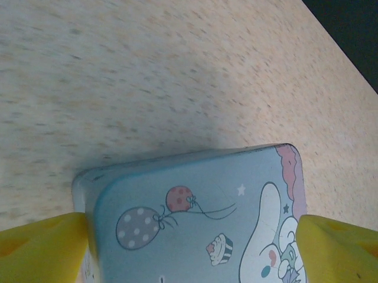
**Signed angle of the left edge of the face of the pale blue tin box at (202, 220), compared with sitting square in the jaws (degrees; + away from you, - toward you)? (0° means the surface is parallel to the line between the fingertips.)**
-34

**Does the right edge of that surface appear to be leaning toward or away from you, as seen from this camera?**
away

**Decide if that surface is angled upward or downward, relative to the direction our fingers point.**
up

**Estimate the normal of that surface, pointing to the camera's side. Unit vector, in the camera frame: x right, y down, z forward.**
[0.54, -0.07, -0.84]

